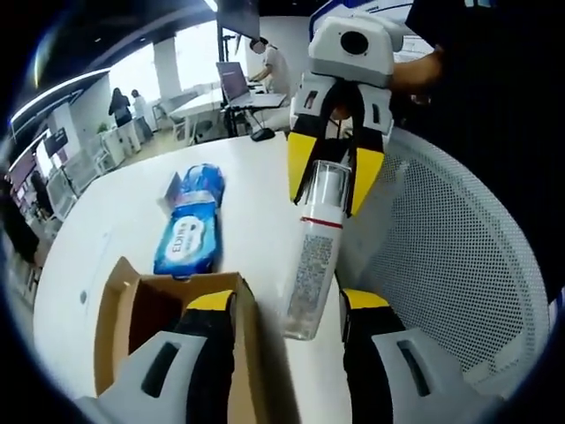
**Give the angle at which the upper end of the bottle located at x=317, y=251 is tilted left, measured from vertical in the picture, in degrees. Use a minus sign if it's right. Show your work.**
Ends: upper x=331, y=161; lower x=296, y=339
Result: -11

